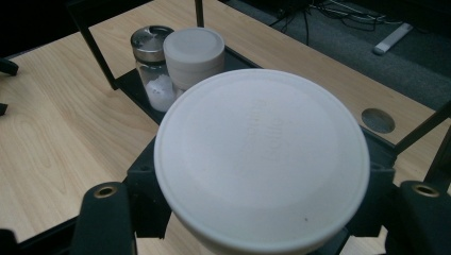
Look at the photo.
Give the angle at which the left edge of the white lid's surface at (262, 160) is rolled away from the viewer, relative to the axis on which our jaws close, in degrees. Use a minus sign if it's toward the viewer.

2

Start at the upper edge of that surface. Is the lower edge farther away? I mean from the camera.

no

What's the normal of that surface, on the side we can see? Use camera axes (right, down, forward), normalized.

x=-0.02, y=-0.58, z=-0.82

